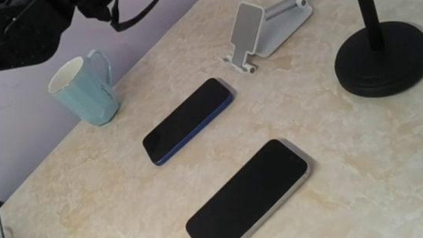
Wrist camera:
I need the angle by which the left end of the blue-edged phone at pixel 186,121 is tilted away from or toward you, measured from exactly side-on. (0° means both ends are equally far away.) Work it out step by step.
Ends: left 149,158; right 223,85
Axis, right to left (right, down, forward): (-0.71, 0.70, -0.07)
Result: toward me by 1°
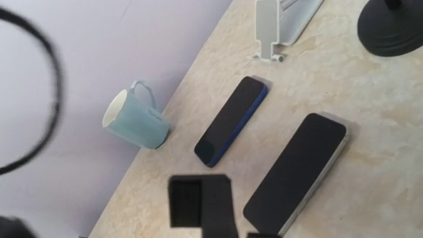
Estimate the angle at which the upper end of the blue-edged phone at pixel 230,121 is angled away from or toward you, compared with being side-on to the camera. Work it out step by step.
Ends: upper 259,80; lower 201,162
Axis, lower to upper (right, down, forward): (0.57, -0.82, -0.03)
Result: 0°
